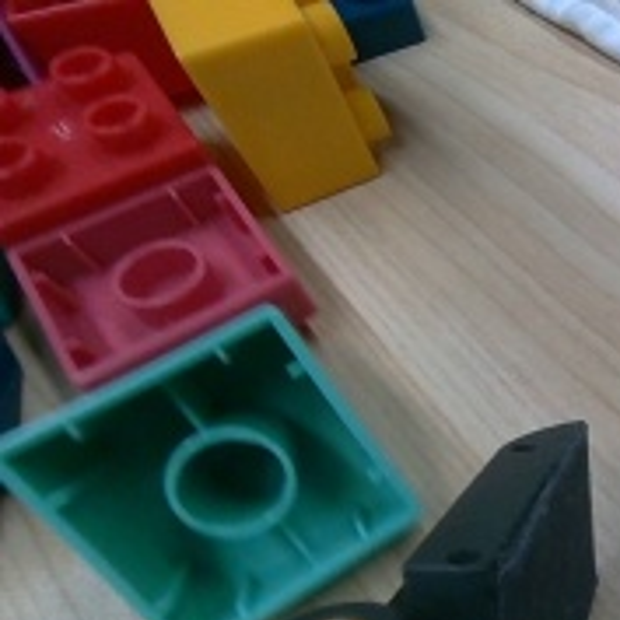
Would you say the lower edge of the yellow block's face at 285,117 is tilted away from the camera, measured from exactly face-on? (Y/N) Y
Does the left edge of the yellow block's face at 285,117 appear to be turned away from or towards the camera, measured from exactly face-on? Towards
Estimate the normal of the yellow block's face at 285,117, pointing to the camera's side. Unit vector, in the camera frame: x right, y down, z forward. (0.25, 0.64, -0.73)
